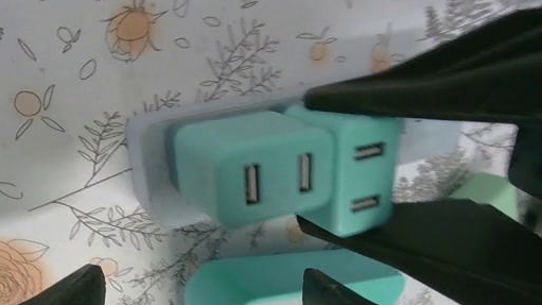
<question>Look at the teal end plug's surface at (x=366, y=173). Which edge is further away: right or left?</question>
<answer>Right</answer>
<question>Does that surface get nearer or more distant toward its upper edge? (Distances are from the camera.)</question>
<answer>Nearer</answer>
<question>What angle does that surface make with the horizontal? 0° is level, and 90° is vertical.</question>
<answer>2 degrees</answer>
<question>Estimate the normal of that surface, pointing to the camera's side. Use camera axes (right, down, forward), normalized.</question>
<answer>(0.52, 0.24, -0.82)</answer>
